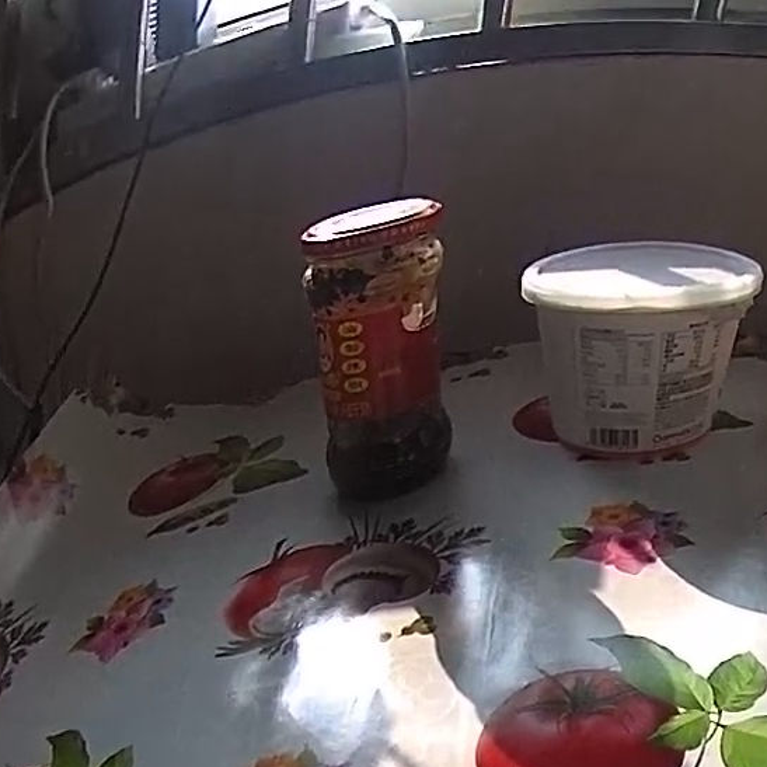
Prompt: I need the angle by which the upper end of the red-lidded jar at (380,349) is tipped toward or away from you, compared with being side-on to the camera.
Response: Toward by 17 deg

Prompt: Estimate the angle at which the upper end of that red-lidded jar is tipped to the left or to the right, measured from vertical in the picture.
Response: Left by 1 deg

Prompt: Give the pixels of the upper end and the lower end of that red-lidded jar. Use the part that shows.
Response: (384,202) and (389,496)

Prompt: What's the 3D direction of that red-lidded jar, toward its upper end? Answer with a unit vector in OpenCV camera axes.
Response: x=-0.10, y=-0.94, z=-0.32

